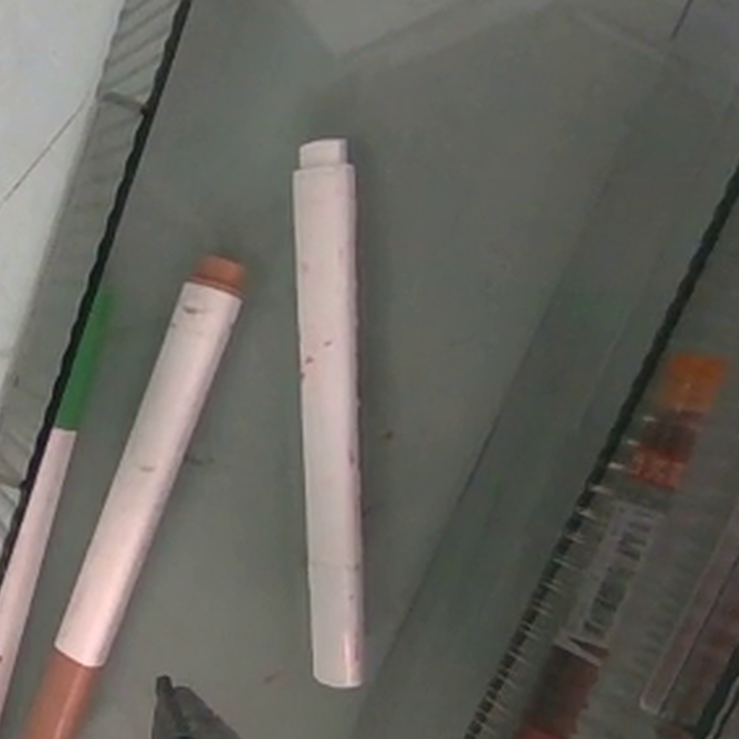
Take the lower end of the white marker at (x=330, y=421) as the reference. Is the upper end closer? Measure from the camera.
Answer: yes
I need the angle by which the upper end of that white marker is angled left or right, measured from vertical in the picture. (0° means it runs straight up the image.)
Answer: left by 2 degrees
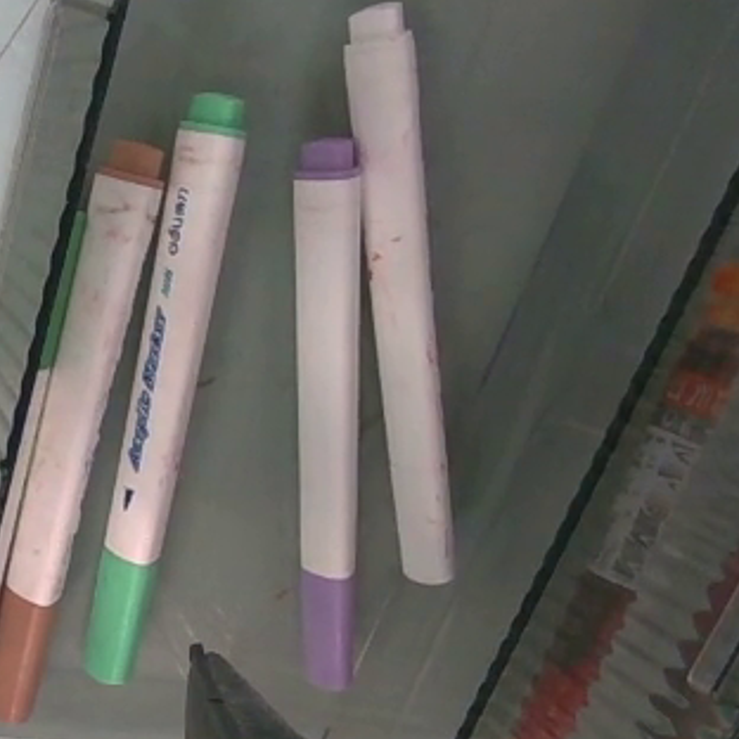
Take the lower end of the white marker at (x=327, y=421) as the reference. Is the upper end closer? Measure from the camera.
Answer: yes
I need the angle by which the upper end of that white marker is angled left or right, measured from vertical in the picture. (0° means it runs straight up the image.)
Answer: 0 degrees
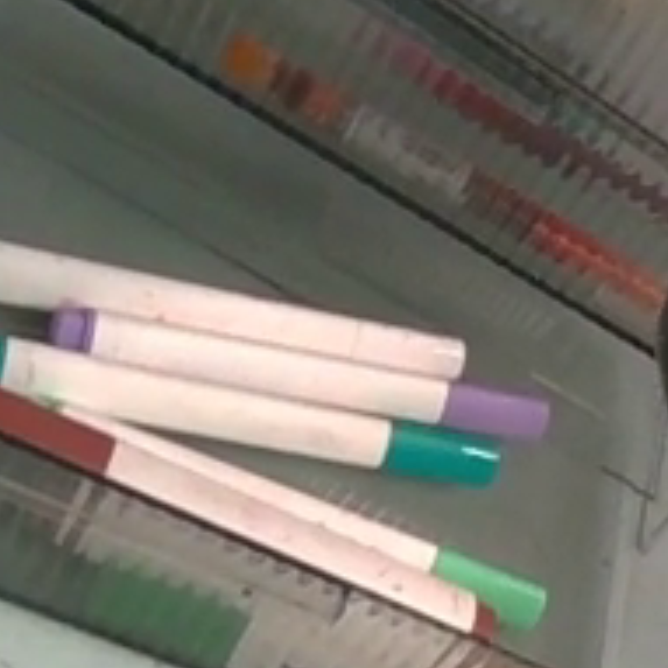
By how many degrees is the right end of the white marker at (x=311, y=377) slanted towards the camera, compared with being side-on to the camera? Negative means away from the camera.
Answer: -22
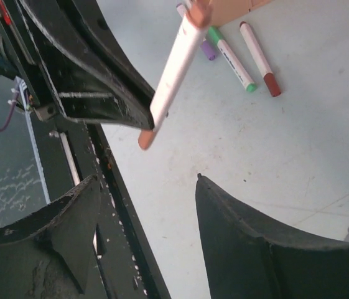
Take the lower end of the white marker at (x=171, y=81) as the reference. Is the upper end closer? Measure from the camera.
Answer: yes
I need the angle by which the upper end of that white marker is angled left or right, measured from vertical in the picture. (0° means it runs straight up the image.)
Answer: right by 21 degrees
